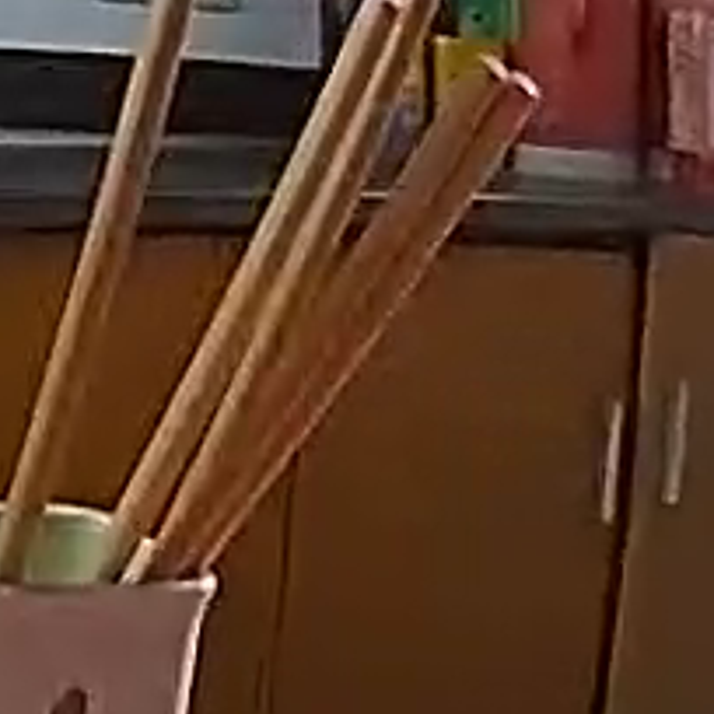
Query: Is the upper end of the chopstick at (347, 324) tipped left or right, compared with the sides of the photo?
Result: right
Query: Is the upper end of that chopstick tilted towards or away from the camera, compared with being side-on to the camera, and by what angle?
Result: towards by 12 degrees
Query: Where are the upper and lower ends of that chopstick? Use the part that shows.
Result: (516, 69) and (169, 575)
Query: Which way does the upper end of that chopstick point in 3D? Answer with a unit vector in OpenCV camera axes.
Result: x=0.58, y=-0.78, z=-0.22
